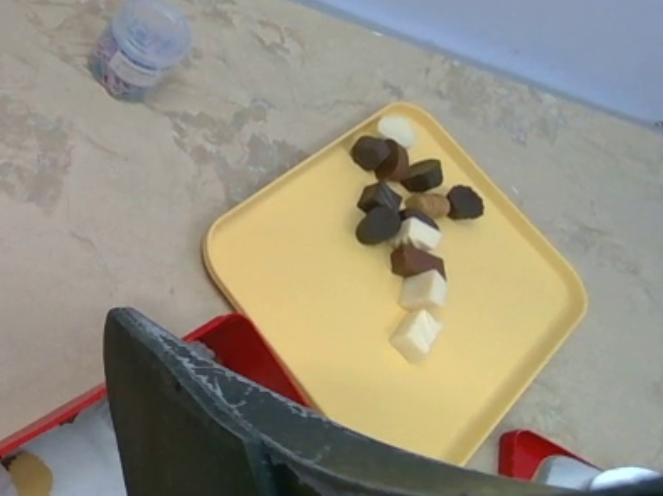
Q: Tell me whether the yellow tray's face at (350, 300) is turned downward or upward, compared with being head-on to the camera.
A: Upward
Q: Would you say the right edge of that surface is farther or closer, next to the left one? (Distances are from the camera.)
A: Farther
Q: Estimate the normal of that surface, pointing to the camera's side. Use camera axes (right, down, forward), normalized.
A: [0.63, -0.41, -0.66]
